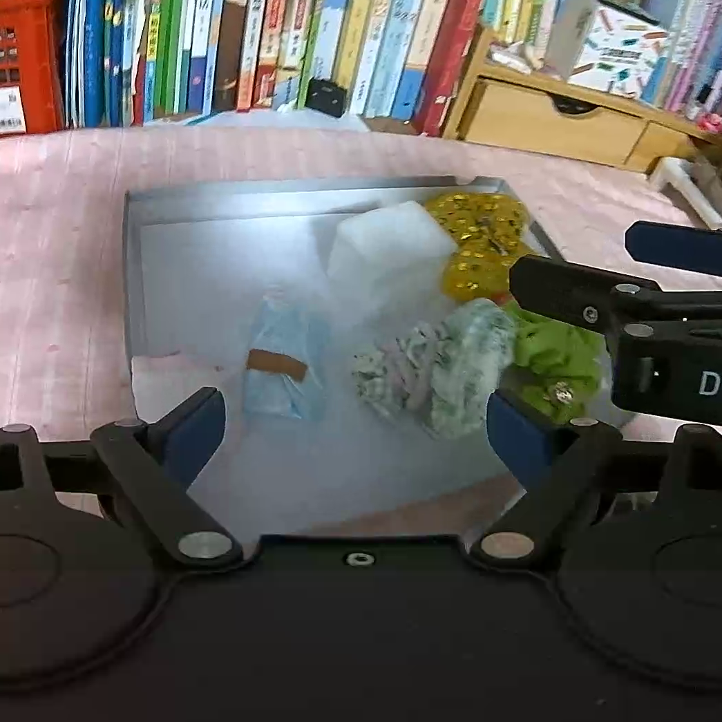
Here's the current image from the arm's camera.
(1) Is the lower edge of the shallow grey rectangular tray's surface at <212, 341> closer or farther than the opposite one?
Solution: closer
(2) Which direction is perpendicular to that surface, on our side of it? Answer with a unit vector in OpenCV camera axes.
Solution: (0.22, -0.53, -0.82)
